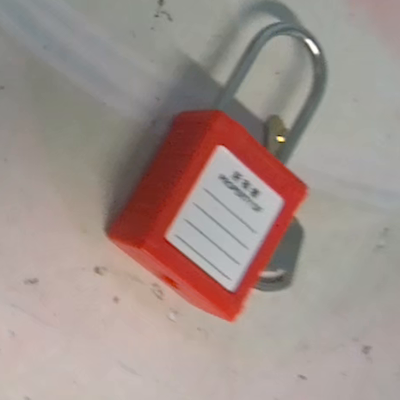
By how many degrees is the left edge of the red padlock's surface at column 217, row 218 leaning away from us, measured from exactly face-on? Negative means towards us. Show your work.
Normal (right, down, forward): x=0.58, y=0.10, z=-0.81
Result: -37
